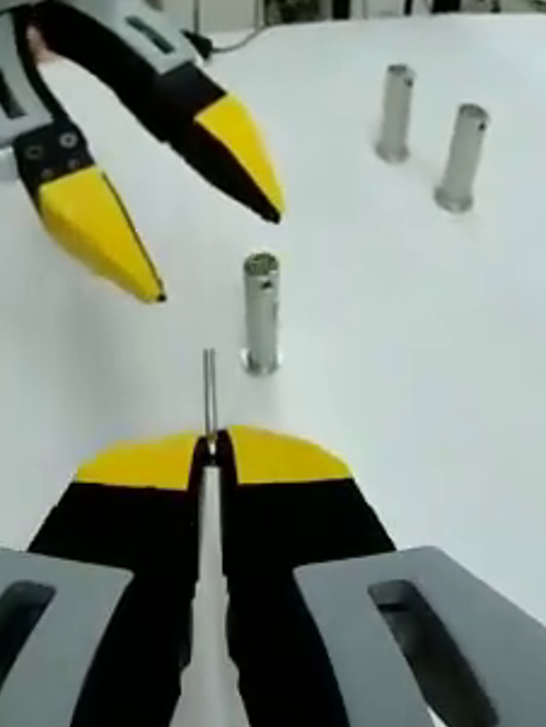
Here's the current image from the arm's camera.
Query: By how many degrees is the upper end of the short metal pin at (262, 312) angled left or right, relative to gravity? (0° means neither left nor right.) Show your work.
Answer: Ends: upper (261, 252); lower (261, 373)
Axis, lower to upper (right, down, forward): [0.02, -0.58, -0.81]
Up: [0.01, -0.56, -0.83]
Result: Right by 1 degree
